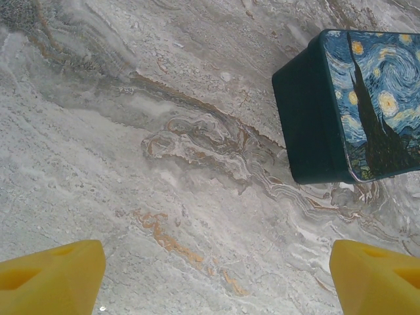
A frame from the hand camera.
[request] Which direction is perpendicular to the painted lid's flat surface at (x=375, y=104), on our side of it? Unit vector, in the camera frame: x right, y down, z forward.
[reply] [0.32, -0.15, -0.93]
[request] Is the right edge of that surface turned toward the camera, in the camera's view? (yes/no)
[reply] no
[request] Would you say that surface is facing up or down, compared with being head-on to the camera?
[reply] up
